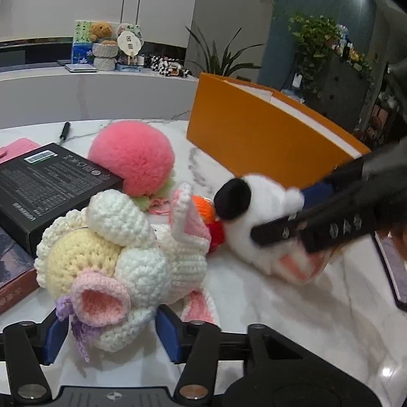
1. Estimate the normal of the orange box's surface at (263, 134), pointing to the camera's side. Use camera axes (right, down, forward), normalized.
x=-0.72, y=0.17, z=-0.67
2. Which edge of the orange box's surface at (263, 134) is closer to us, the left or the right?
The right edge
